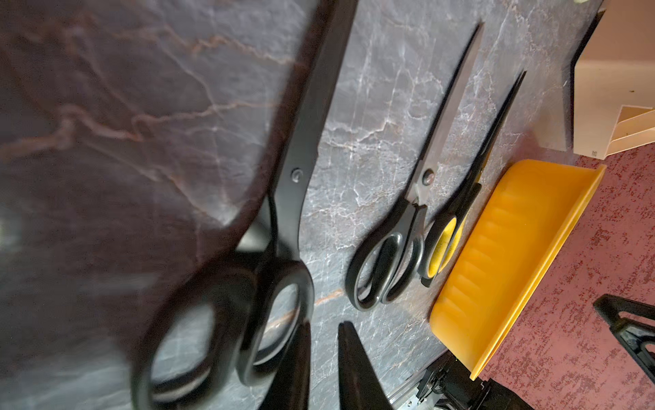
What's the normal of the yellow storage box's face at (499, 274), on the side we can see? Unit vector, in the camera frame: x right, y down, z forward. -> x=-0.82, y=-0.21, z=-0.53
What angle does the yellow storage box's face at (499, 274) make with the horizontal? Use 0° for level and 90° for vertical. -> 78°.
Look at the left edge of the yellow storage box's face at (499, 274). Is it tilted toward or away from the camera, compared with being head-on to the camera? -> Away from the camera.
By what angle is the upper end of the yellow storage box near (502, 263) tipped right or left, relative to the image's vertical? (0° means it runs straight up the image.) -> Right by 30°.
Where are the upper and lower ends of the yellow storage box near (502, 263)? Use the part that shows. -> (563, 155) and (448, 358)
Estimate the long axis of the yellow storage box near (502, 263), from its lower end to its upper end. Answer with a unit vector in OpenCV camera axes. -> x=0.37, y=-0.91, z=-0.20
